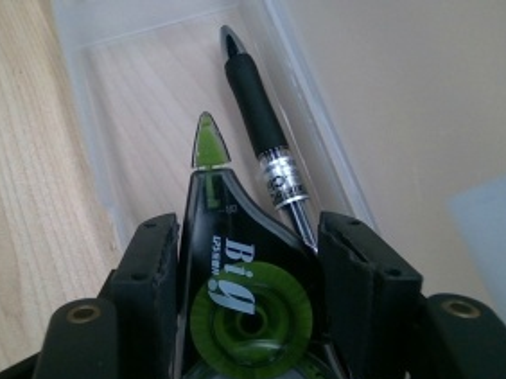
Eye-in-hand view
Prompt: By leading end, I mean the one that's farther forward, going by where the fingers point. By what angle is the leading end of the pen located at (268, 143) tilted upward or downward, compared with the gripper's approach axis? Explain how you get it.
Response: Ends: upper (222, 26); lower (310, 252)
Axis, lower to upper (right, down, forward): [-0.33, -0.90, 0.30]
Fingers: [-0.09, -0.24, 0.97]
Result: up by 56°

